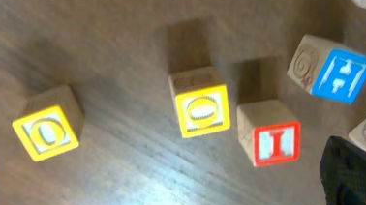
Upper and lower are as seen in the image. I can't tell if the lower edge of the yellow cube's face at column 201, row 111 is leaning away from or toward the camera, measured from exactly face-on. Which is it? Away from the camera.
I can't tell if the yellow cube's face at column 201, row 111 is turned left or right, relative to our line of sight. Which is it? Right.
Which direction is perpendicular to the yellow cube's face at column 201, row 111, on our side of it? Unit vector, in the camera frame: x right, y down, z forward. [0.12, 0.46, -0.88]
